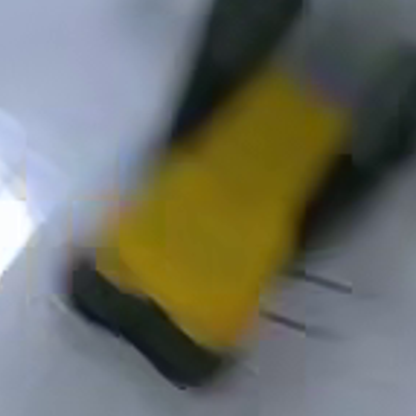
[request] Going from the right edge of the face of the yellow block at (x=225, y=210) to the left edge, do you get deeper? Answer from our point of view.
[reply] No.
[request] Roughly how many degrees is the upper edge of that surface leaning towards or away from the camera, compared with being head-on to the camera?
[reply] Away from the camera by 39°.
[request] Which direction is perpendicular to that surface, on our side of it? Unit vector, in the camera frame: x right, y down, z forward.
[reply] (0.33, -0.59, -0.73)
